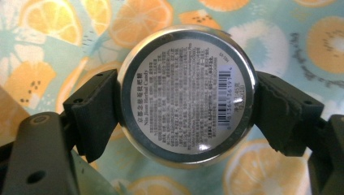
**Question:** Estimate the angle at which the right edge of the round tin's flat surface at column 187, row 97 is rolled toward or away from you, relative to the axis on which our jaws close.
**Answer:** Toward by 1 deg.

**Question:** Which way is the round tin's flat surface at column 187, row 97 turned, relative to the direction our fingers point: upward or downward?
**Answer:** Up.

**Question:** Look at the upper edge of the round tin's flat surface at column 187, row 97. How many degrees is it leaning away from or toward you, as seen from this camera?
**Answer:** Toward by 6 deg.

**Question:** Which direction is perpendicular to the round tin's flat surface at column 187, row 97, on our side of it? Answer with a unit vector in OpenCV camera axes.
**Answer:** x=-0.02, y=0.11, z=-0.99

